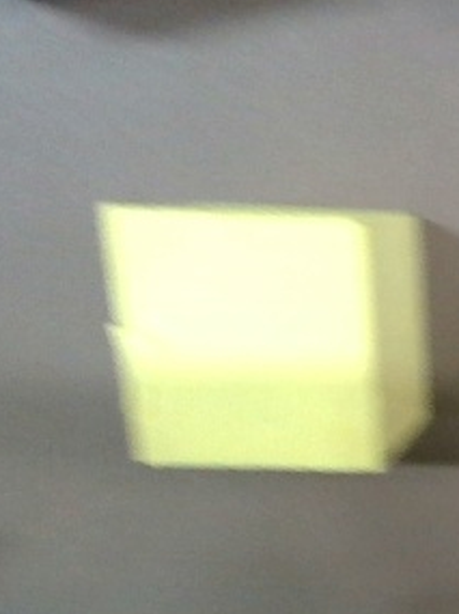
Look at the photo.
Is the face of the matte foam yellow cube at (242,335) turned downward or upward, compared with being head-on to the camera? Down.
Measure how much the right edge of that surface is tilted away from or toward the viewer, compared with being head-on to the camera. 25° toward.
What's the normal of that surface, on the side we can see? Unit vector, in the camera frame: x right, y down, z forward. x=-0.43, y=0.13, z=-0.89
